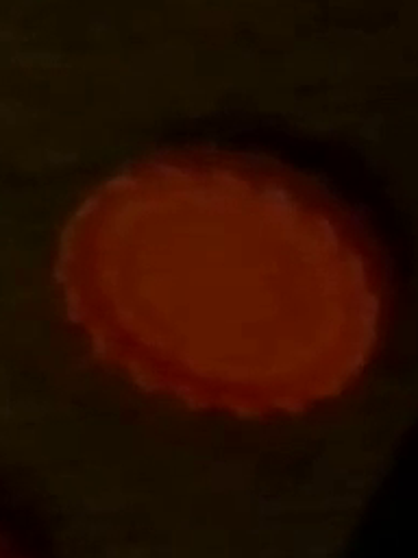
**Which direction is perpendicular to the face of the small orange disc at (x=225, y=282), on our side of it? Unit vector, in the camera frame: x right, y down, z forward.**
[-0.43, 0.58, -0.70]

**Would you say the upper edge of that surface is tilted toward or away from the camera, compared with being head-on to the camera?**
toward the camera

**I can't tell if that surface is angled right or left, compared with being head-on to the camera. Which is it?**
left

